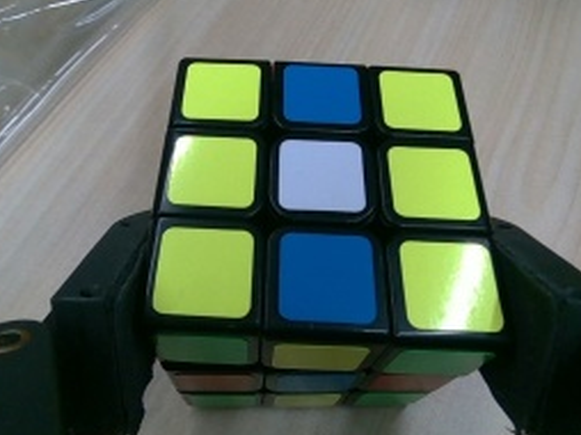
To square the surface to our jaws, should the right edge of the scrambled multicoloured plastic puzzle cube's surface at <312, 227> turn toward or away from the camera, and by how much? Turn it 1° toward the camera
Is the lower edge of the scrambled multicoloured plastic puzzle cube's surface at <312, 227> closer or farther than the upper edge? Closer
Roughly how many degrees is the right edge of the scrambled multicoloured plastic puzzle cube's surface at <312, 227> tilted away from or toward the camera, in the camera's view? 6° away
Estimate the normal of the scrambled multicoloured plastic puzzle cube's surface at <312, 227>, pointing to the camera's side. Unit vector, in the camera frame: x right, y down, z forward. x=0.05, y=-0.48, z=-0.88
